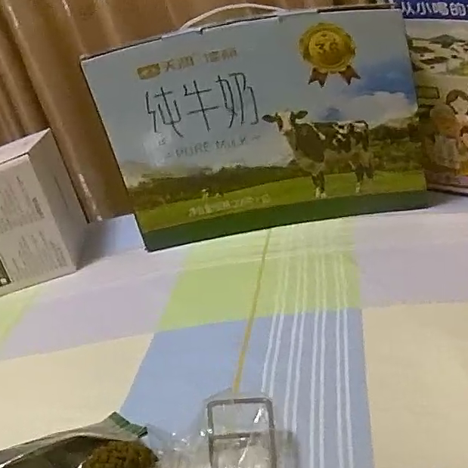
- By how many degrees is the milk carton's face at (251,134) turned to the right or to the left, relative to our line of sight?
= to the right by 4 degrees
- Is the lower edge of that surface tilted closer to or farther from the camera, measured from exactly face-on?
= farther from the camera
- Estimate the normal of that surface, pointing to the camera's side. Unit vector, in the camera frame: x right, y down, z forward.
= x=0.04, y=0.36, z=-0.93
